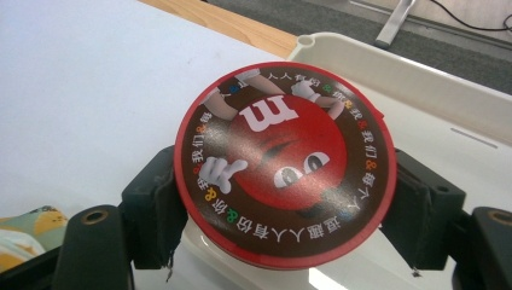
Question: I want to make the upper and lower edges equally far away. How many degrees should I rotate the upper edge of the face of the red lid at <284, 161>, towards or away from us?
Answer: Turn it towards us by 21 degrees.

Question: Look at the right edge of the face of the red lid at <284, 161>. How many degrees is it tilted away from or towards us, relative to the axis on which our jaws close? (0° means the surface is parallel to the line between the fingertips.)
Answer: Towards by 1 degree.

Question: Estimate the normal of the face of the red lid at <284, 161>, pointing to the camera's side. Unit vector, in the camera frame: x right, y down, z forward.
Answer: [-0.01, -0.41, -0.91]

